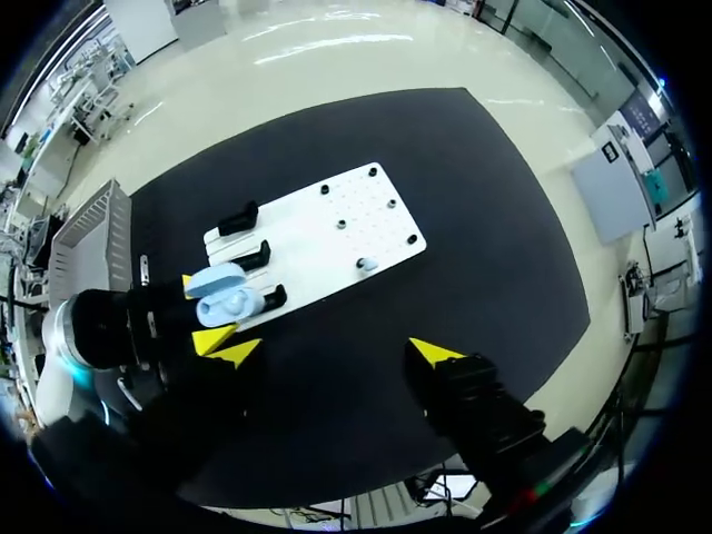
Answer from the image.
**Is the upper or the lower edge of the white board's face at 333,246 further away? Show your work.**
Normal (right, down, forward): (0.08, -0.22, -0.97)
Result: upper

